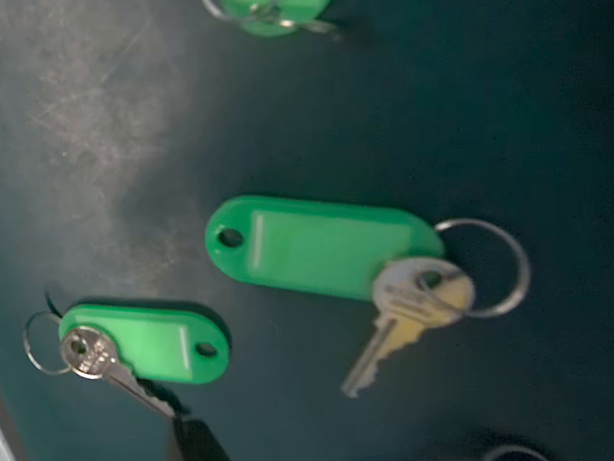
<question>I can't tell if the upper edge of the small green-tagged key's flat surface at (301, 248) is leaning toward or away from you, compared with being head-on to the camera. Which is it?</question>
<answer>toward</answer>
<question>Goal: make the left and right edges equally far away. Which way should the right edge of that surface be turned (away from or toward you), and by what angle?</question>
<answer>turn it 2 degrees toward me</answer>
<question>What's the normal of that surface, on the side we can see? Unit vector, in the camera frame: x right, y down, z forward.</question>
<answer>x=0.05, y=0.43, z=-0.90</answer>
